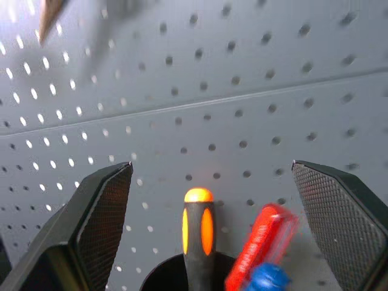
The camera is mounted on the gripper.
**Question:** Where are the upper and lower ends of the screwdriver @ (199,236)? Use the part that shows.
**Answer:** (199,188) and (199,290)

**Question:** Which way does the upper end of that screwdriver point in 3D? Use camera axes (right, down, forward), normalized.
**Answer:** (0.00, -0.98, 0.19)

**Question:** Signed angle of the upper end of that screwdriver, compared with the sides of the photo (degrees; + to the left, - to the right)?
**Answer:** 0

